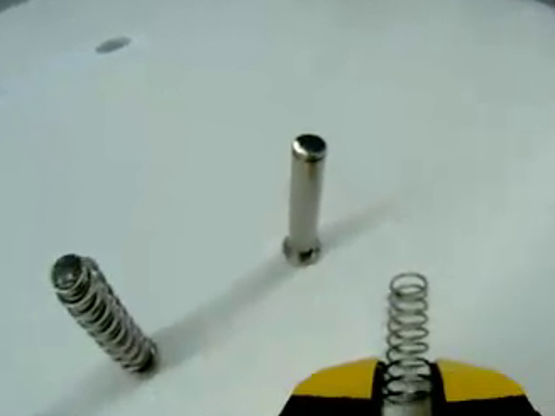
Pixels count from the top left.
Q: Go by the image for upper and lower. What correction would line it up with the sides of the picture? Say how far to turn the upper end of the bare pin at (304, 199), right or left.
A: Turn it left by 4 degrees
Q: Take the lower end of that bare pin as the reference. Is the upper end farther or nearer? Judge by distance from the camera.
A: Nearer
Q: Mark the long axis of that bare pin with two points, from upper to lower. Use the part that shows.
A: (310, 133) and (301, 265)
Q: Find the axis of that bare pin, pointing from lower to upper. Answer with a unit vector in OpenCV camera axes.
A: (-0.01, -0.67, -0.74)
